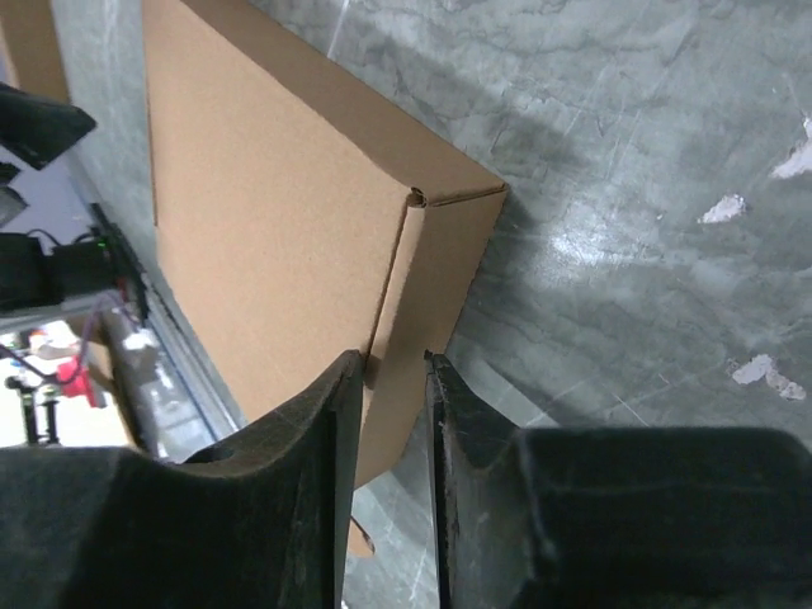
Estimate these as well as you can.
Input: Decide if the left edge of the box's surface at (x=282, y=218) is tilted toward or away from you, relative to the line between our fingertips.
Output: away
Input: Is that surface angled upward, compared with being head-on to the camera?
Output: no
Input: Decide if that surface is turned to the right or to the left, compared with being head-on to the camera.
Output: left
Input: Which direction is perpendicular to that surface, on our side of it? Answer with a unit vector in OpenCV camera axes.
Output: x=-0.75, y=0.24, z=-0.61
